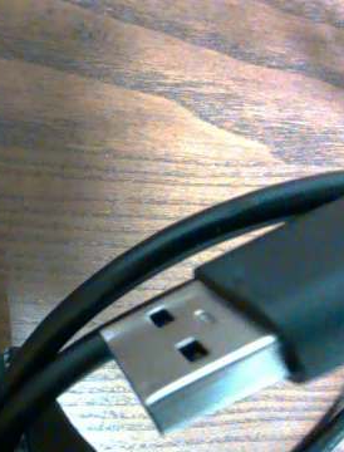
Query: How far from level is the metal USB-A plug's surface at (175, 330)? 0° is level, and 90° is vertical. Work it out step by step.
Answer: Normal (right, down, forward): (-0.15, -0.71, -0.69)
Up: (0.56, 0.12, -0.82)
Result: 67°.
